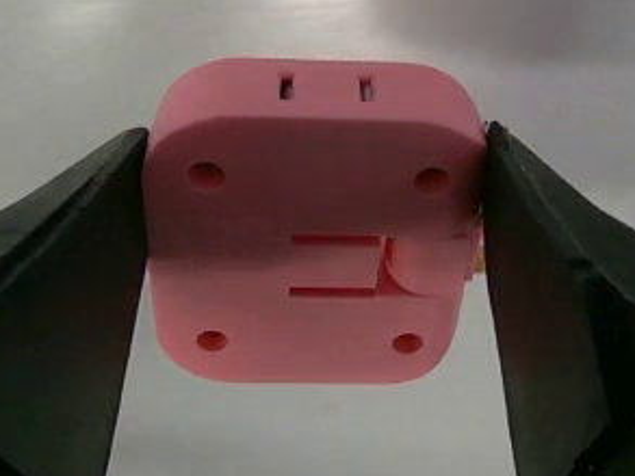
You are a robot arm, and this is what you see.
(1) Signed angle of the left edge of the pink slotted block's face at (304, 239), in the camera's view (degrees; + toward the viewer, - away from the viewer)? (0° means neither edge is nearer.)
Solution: 0
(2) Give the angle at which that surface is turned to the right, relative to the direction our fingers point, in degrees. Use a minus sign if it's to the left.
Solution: 3
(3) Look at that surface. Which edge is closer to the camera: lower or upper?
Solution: upper
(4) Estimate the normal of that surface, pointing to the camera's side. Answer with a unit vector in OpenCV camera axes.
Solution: (0.01, 0.71, -0.71)
